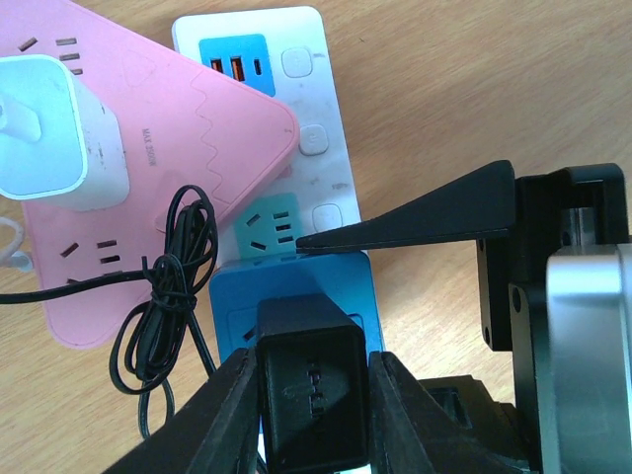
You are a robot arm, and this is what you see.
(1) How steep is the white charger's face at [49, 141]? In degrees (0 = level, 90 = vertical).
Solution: 1°
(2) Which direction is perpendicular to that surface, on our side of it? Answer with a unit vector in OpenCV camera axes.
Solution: x=0.21, y=0.00, z=-0.98
